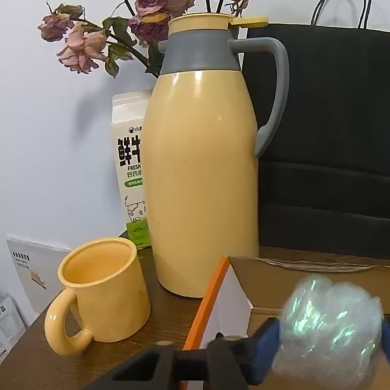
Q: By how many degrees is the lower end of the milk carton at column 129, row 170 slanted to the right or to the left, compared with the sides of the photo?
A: right by 6°
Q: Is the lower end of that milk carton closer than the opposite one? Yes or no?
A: no
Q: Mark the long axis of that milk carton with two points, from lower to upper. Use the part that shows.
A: column 141, row 248 and column 125, row 92
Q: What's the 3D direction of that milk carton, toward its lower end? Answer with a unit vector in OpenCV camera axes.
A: [0.09, 0.95, 0.29]
